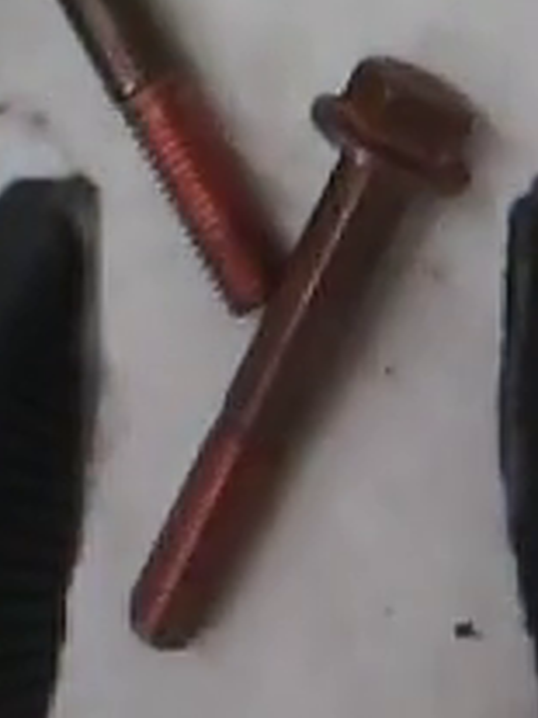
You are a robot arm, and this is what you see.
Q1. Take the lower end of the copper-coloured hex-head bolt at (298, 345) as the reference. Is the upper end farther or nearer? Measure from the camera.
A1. nearer

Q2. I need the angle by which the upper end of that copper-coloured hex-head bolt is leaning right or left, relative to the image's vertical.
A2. right by 26 deg

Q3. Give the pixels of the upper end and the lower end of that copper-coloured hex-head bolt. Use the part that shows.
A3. (428, 74) and (154, 646)

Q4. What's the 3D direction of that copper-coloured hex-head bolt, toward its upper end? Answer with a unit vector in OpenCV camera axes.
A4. [0.41, -0.82, -0.40]

